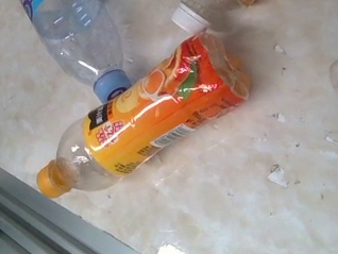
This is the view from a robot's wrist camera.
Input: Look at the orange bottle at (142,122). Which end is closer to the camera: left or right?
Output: Right.
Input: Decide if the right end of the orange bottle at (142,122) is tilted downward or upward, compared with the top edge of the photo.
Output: Up.
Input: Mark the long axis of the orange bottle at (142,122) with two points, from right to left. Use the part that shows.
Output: (237,57) and (40,191)
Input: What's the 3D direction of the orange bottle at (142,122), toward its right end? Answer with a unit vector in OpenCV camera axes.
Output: (0.76, -0.49, -0.43)
